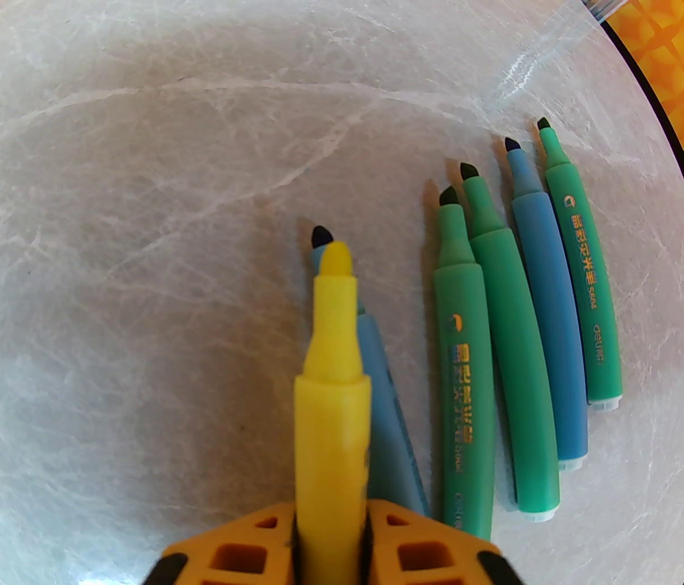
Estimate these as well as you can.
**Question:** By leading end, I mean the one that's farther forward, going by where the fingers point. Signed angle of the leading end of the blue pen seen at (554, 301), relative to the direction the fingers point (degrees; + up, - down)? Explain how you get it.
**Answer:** Ends: upper (507, 137); lower (569, 469)
Axis, lower to upper (right, down, forward): [-0.12, -0.97, 0.21]
Fingers: [-0.05, -0.41, 0.91]
Result: 53

